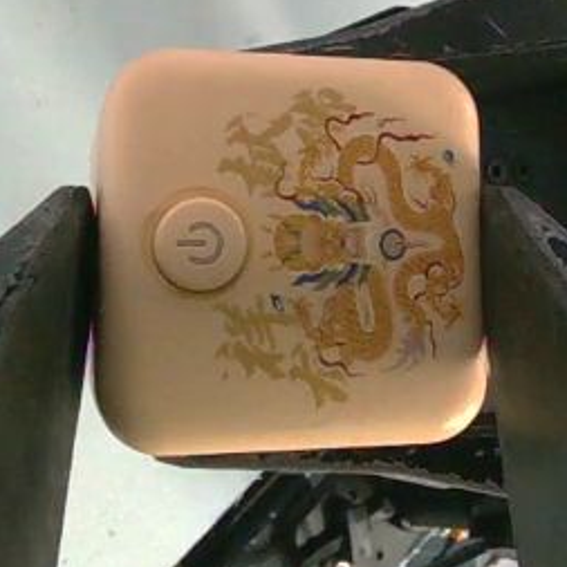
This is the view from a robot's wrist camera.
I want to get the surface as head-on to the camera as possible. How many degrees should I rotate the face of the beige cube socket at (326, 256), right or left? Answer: Turn it 14 deg left
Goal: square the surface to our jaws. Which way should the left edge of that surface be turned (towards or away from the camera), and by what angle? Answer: Turn it 13 deg away from the camera
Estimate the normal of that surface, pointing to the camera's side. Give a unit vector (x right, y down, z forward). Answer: (0.20, 0.01, -0.98)
